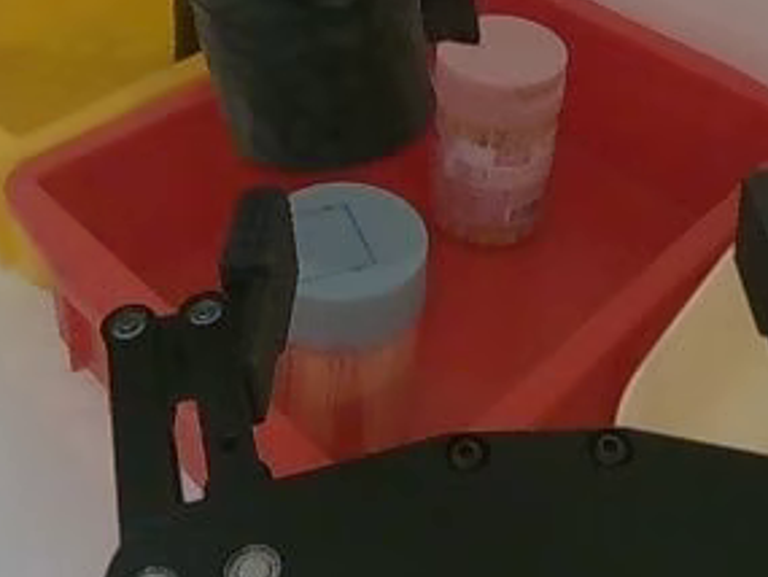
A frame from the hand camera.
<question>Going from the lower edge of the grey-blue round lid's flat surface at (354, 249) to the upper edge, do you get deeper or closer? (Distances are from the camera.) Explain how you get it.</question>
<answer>Normal (right, down, forward): (0.03, -0.67, -0.74)
Result: deeper</answer>
